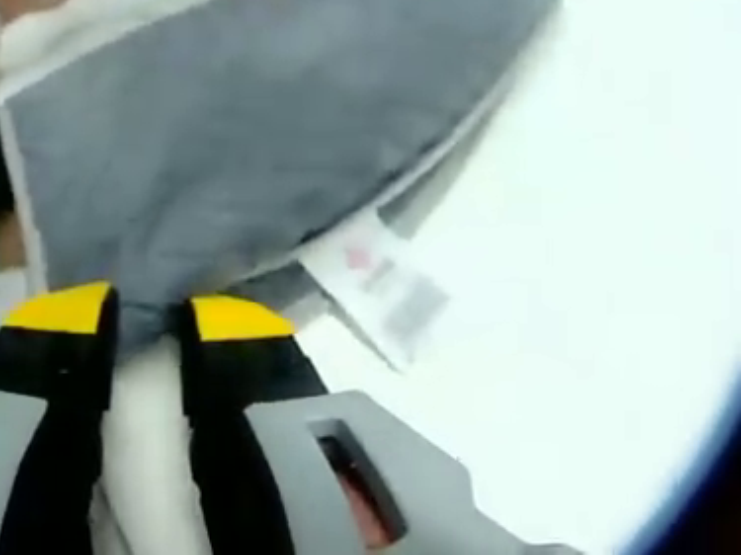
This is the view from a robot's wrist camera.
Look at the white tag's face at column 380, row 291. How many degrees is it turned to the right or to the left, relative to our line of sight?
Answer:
To the right by 8°.
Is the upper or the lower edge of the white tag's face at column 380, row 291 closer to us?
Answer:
The lower edge.
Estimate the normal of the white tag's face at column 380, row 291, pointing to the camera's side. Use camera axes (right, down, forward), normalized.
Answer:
x=0.09, y=-0.47, z=-0.88
